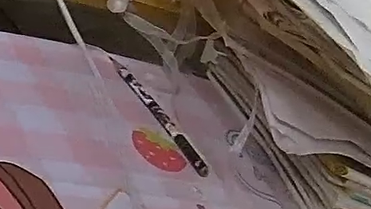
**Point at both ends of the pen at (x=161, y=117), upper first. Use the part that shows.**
(x=113, y=61) and (x=206, y=176)

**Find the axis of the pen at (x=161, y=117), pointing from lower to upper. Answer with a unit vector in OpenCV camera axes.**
[-0.52, -0.54, 0.66]

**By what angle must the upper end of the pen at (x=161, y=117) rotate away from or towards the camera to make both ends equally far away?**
turn it 43 degrees towards the camera

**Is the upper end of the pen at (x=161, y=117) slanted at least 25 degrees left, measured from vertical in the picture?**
yes

